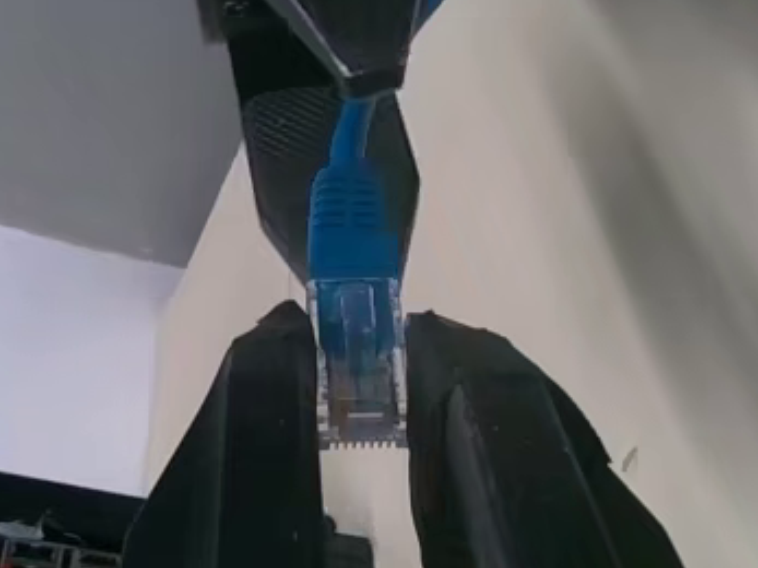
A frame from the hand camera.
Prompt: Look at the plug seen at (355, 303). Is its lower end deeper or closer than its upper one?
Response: closer

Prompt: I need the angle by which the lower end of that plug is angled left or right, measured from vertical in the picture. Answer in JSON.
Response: {"direction": "right", "degrees": 5}

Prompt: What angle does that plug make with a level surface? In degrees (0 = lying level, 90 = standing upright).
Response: 9°

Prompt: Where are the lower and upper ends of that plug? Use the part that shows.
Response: (367, 448) and (342, 159)

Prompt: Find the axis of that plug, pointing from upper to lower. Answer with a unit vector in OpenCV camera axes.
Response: x=0.09, y=0.93, z=-0.36

